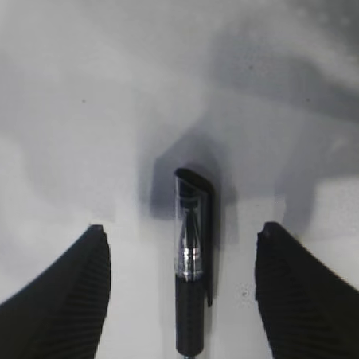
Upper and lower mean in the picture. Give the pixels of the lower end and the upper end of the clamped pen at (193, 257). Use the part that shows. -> (189, 357) and (196, 169)
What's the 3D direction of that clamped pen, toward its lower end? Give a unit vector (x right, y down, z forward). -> (-0.02, 0.95, 0.31)
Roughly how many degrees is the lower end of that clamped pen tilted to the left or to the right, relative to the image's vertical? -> Left by 2°
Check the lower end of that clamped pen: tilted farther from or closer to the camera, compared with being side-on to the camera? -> Farther
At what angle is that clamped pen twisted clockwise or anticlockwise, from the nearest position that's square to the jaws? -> Clockwise by 1°
